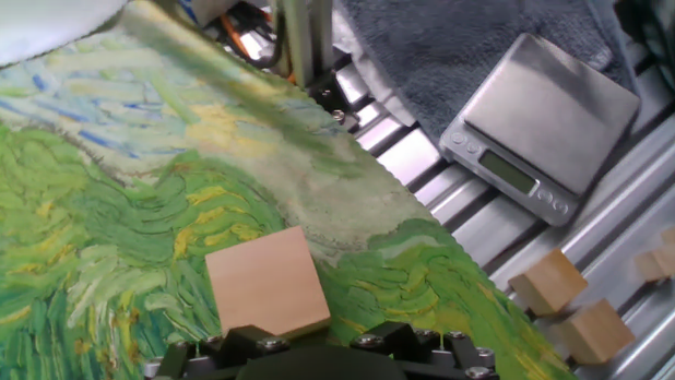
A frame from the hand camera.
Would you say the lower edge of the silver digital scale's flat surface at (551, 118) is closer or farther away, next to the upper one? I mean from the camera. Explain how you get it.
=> Normal (right, down, forward): x=0.03, y=-0.33, z=-0.95
Result: closer
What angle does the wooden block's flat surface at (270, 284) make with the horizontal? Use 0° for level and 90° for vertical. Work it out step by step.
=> Normal (right, down, forward): x=0.03, y=-0.36, z=-0.93
Up: x=0.04, y=-0.35, z=-0.94
Result: 1 deg
